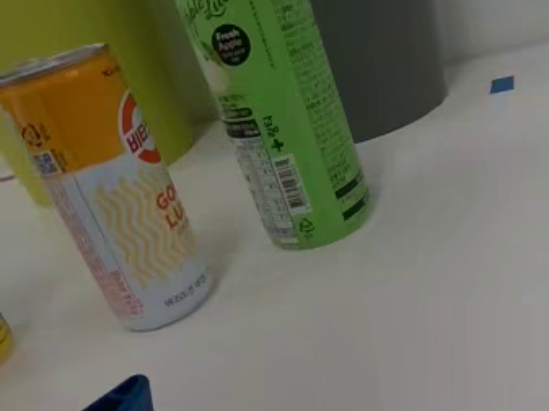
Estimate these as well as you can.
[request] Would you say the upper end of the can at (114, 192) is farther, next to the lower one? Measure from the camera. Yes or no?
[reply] No.
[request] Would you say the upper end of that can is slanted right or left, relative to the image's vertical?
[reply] Left.
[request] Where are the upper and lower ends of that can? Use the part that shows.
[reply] (47, 55) and (178, 318)
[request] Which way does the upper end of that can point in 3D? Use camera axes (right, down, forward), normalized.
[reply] [-0.34, -0.87, -0.35]
